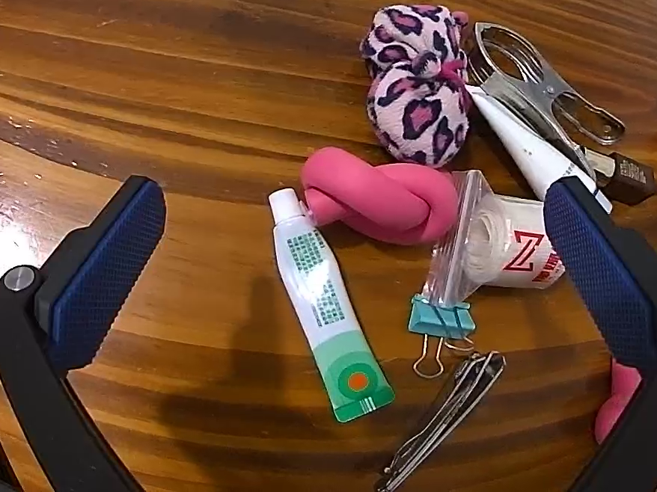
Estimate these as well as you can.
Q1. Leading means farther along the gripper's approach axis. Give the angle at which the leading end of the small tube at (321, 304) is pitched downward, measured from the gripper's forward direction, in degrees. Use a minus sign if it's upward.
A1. -45

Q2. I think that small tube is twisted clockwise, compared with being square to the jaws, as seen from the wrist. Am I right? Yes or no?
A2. no

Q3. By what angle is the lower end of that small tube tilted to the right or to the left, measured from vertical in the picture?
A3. 21° right

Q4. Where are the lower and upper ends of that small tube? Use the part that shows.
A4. (367, 414) and (280, 189)

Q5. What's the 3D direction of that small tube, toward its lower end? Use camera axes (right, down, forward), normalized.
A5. x=0.33, y=0.94, z=-0.09

